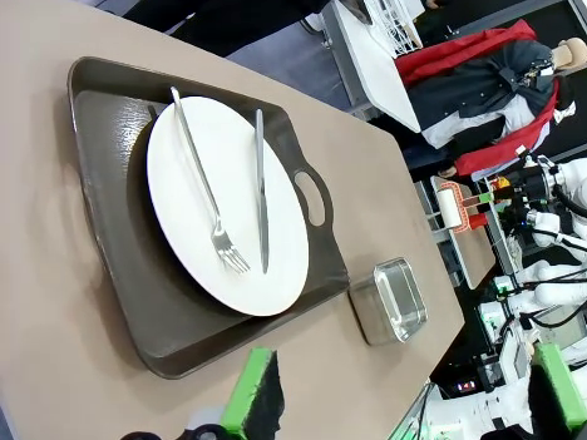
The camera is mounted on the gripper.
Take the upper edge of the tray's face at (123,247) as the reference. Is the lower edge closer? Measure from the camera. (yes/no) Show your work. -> Normal (right, down, forward): x=0.75, y=-0.34, z=-0.57
Result: Yes
